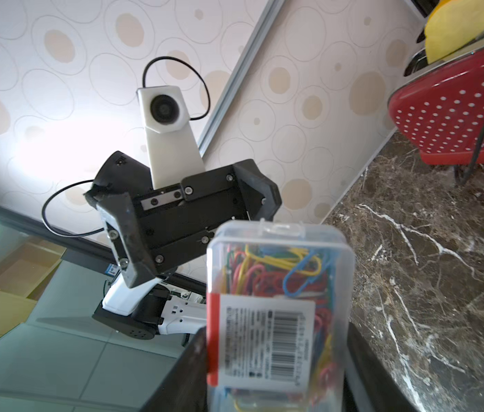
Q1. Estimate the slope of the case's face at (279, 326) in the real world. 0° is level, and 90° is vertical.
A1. 71 degrees

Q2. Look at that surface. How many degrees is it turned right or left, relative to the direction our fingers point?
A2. 1 degree right

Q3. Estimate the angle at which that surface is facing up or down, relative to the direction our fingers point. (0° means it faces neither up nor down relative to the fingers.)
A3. 23 degrees up

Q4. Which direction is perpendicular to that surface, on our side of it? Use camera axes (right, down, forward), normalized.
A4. x=-0.14, y=0.06, z=-0.99

